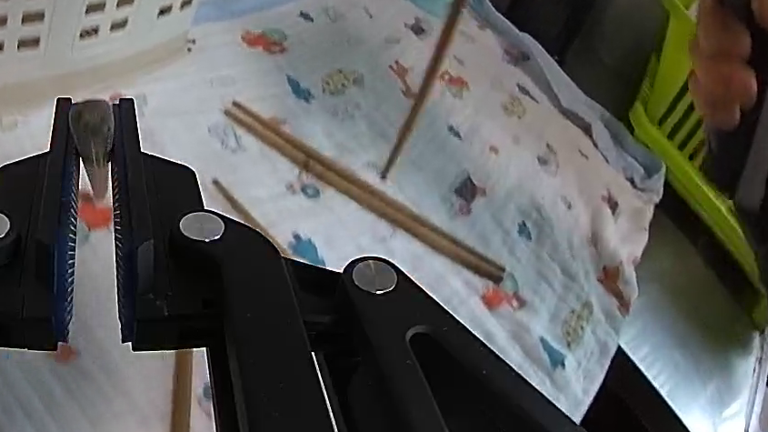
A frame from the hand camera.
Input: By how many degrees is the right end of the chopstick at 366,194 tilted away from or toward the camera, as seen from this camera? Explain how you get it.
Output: Ends: right 503,279; left 226,105
Axis, left to right (right, down, forward): (0.83, 0.54, 0.13)
Result: Away from the camera by 5°
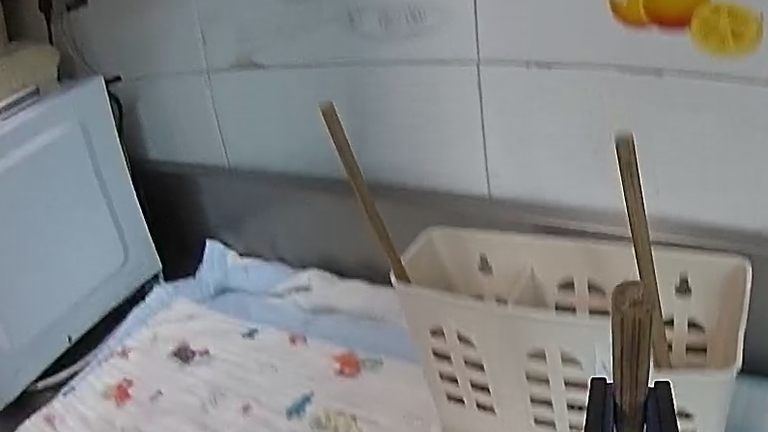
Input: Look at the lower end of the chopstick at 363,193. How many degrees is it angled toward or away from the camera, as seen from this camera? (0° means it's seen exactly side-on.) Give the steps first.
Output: Ends: lower 406,284; upper 323,101
Axis, upper to lower (right, down, forward): (0.39, 0.81, 0.43)
Result: Away from the camera by 24°
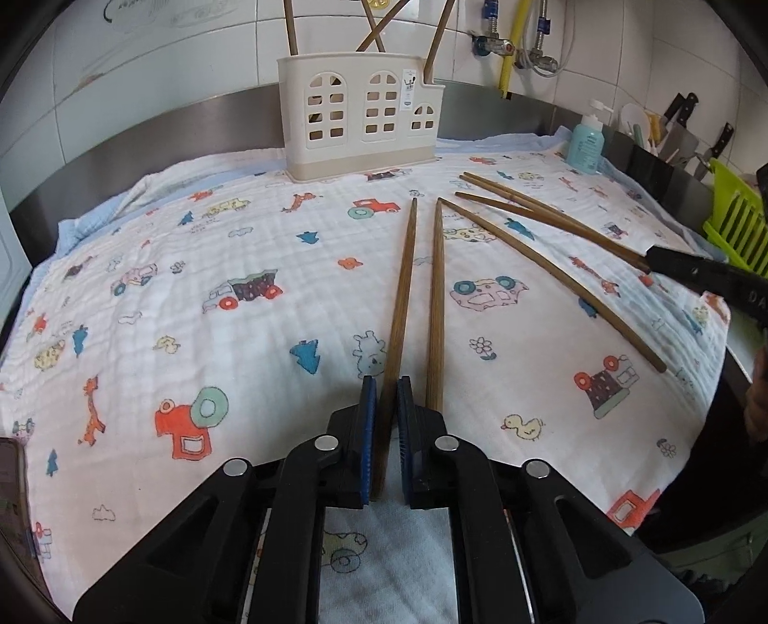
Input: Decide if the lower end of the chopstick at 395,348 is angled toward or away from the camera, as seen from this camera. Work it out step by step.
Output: Ends: lower 373,496; upper 415,198
Axis, upper to lower (right, down, forward): (-0.14, 0.72, -0.68)
Result: Toward the camera
